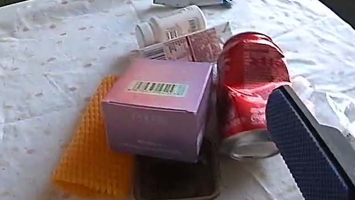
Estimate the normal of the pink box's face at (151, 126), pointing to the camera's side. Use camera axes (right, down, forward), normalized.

(-0.23, 0.56, -0.79)

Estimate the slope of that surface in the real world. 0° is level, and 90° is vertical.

78 deg

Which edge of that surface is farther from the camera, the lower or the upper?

the lower edge

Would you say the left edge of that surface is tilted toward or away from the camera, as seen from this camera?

away from the camera

